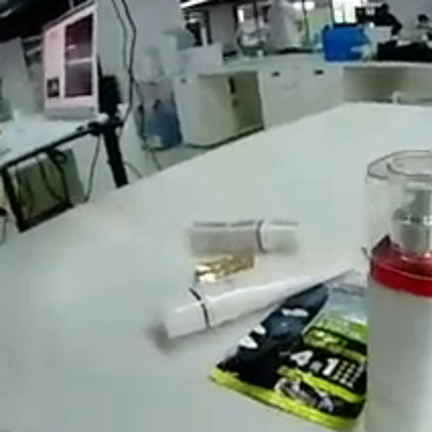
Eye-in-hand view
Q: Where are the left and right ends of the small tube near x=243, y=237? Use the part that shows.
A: x=189, y=239 and x=297, y=235
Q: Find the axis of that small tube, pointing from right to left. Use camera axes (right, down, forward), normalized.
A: x=-0.94, y=0.05, z=0.34
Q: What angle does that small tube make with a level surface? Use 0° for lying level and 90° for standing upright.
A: 0 degrees
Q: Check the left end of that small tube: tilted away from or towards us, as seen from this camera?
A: Away from us
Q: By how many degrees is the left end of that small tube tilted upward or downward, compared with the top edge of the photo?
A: Downward by 2 degrees
